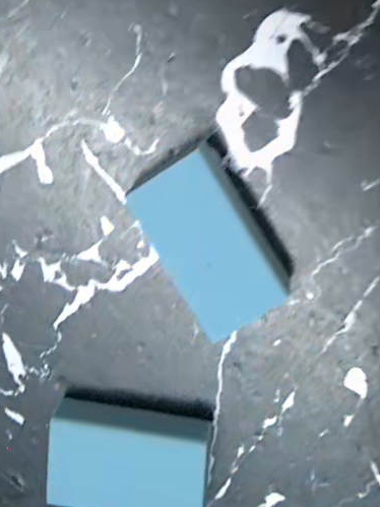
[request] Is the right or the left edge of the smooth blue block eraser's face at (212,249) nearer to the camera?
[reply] the right edge
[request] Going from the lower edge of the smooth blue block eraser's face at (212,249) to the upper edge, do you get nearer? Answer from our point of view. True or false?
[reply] true
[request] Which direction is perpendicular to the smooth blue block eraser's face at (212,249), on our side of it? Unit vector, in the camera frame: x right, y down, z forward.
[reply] x=-0.19, y=0.41, z=-0.89
